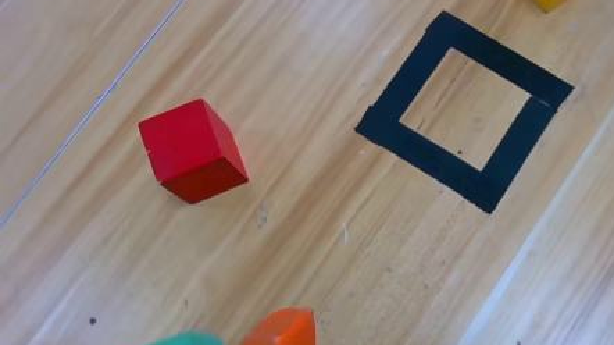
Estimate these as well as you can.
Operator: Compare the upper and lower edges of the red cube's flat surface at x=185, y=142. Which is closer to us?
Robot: Lower
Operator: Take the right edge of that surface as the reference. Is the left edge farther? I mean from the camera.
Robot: Yes
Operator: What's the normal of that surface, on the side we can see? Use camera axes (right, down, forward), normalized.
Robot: (-0.26, -0.36, -0.90)
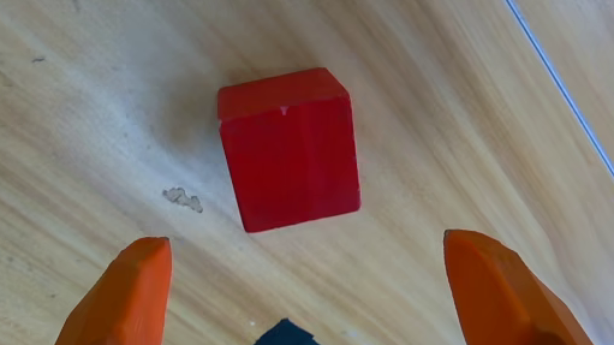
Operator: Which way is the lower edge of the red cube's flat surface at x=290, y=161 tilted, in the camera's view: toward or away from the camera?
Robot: Away
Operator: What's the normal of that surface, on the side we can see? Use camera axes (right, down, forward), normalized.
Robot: (0.17, 0.38, -0.91)
